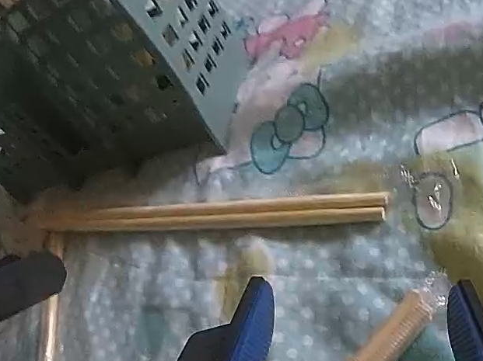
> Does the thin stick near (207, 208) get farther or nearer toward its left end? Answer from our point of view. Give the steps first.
Ends: left (28, 216); right (389, 197)
Axis, right to left (right, down, forward): x=-0.84, y=0.07, z=0.53
Result: Farther
